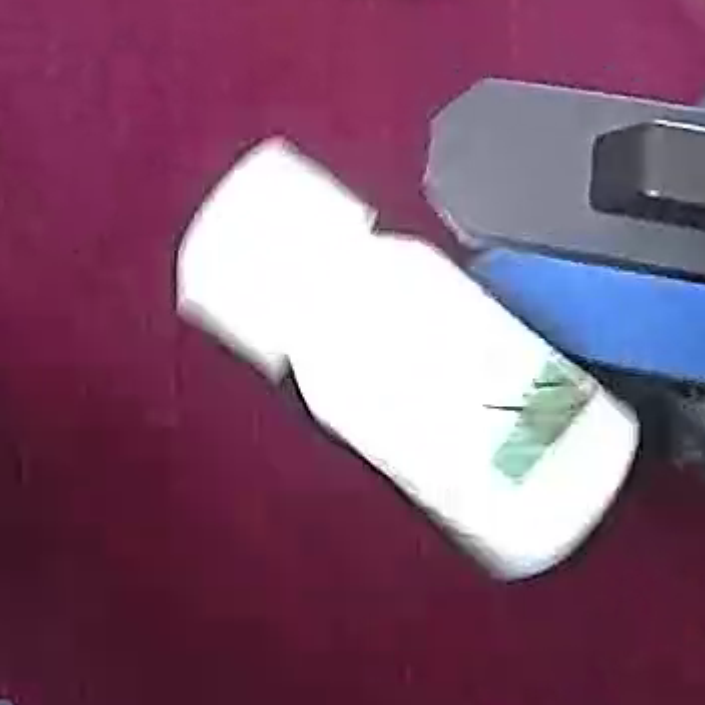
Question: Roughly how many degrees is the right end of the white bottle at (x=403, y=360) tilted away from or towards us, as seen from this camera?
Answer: 0°

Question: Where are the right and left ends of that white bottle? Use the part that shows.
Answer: (x=592, y=529) and (x=206, y=199)

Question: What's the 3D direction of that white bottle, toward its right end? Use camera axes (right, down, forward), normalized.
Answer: [0.77, 0.63, -0.04]

